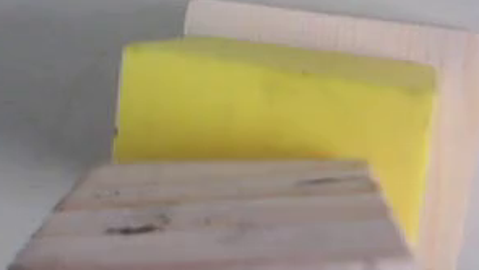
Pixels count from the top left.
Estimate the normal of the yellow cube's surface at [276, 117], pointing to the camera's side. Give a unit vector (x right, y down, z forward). x=-0.23, y=0.12, z=-0.97
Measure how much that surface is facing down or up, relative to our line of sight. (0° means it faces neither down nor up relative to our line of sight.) 6 deg down
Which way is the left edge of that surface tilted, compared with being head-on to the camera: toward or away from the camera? away
